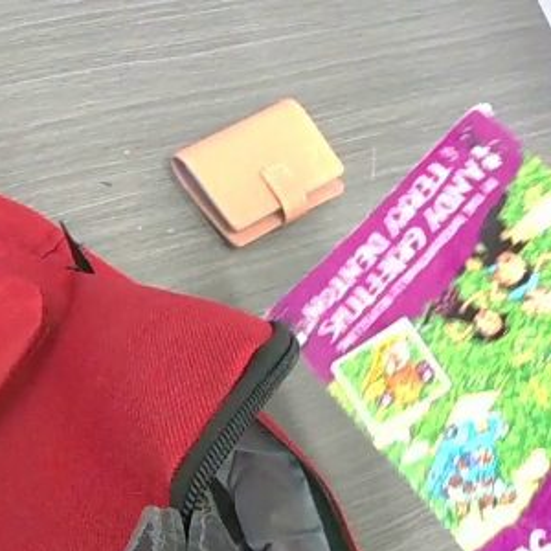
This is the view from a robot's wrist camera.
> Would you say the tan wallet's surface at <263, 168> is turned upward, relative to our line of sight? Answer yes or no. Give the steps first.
Normal (right, down, forward): x=0.31, y=-0.45, z=-0.84
Result: Yes
